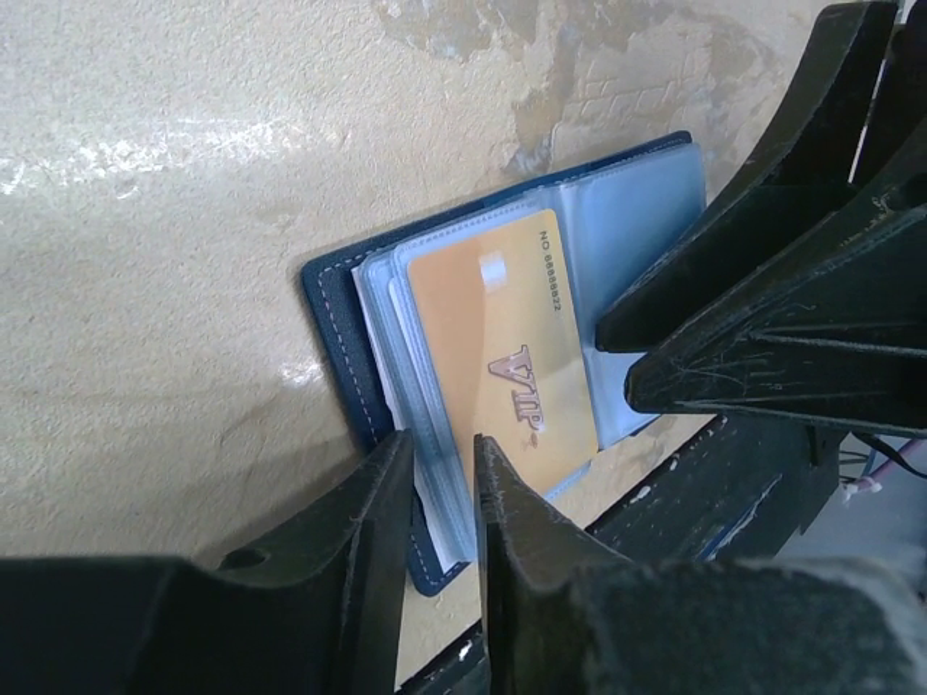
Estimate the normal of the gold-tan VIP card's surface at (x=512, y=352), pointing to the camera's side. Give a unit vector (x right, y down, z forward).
[0.58, 0.11, -0.81]
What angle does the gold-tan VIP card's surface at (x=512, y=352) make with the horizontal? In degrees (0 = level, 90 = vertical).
3 degrees
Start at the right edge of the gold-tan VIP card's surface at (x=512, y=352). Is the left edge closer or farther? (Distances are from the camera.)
Closer
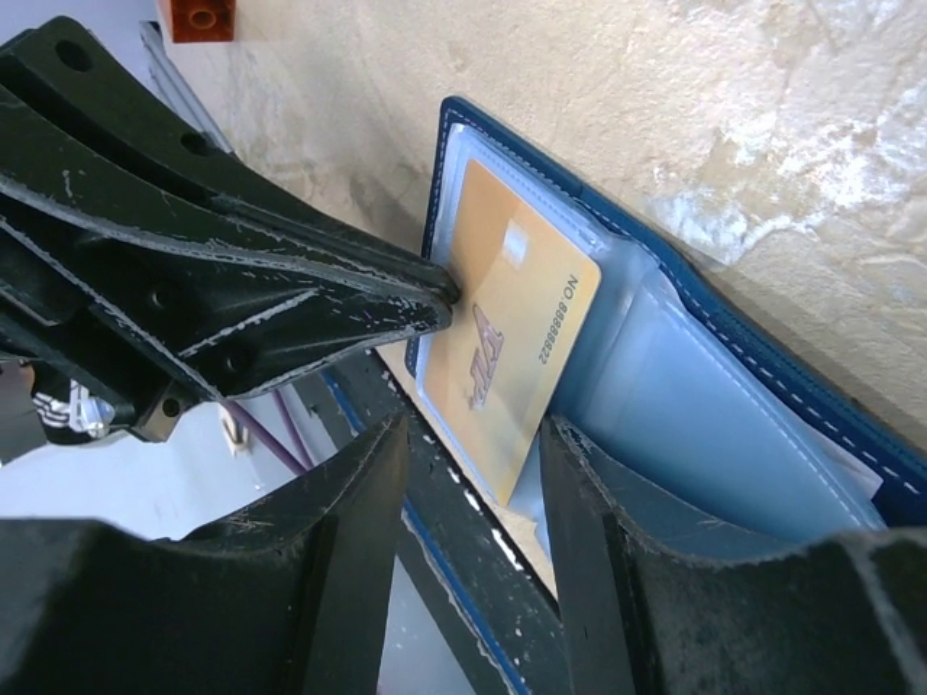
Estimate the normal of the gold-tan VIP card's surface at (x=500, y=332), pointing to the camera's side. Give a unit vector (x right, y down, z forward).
[-0.84, 0.22, -0.49]
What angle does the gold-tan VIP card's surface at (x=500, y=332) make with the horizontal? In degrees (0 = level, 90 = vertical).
2 degrees
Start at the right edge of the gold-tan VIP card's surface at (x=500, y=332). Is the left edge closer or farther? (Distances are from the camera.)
Farther
